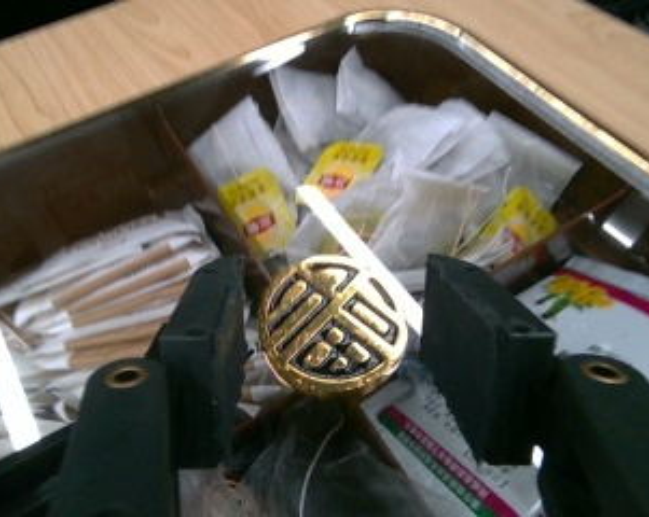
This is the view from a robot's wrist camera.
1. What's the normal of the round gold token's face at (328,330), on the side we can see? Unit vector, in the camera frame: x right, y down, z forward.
x=0.00, y=-0.53, z=-0.85
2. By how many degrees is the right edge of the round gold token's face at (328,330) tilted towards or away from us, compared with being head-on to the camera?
0°.
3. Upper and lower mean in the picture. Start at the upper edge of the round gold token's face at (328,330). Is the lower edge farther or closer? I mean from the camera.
Closer.
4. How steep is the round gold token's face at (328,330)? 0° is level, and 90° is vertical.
2°.
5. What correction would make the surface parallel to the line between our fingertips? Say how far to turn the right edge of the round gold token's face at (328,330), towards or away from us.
Turn it away from us by 4°.
